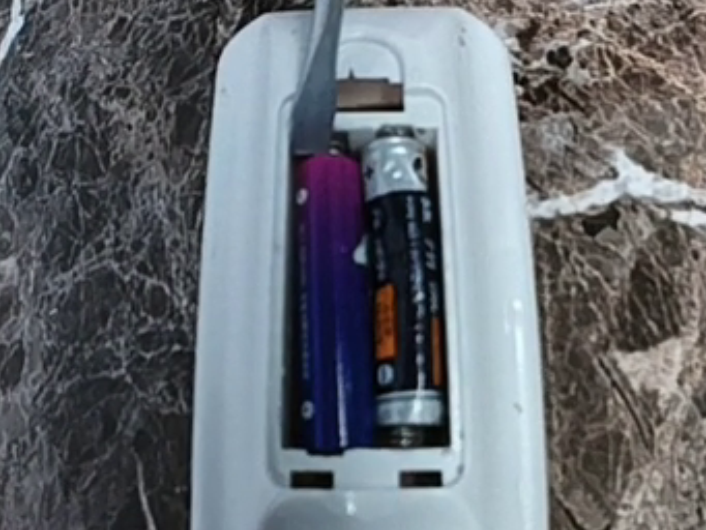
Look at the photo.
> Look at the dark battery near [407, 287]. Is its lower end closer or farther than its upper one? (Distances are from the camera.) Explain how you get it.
Ends: lower [414, 447]; upper [398, 128]
Axis, upper to lower (right, down, forward): [0.03, 0.95, -0.31]
Result: closer
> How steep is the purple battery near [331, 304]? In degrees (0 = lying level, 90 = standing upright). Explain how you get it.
Ends: upper [325, 156]; lower [338, 452]
Axis, lower to upper (right, down, forward): [-0.05, -0.95, 0.32]
Up: [-0.30, -0.17, -0.94]
Result: 7°
